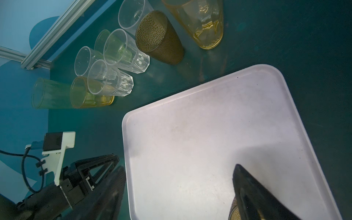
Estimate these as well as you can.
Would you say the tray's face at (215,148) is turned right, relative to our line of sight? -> No.
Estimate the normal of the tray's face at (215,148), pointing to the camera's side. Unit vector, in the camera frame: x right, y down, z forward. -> (-0.44, -0.08, -0.89)
